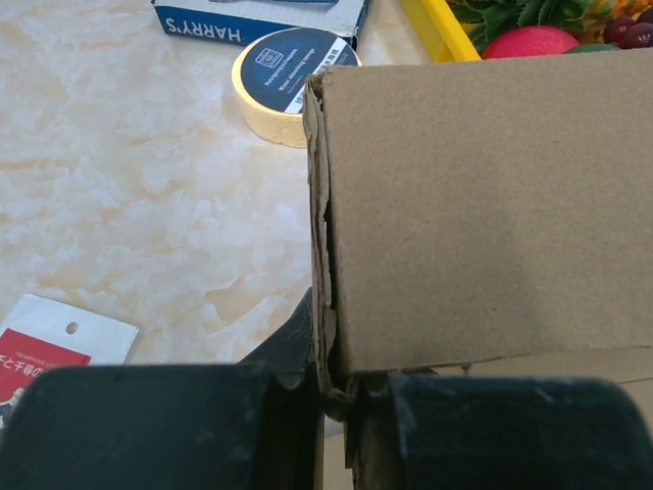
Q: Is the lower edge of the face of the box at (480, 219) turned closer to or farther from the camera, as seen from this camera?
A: closer to the camera
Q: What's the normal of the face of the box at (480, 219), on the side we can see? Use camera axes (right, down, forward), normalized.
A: x=-0.03, y=-0.27, z=-0.96
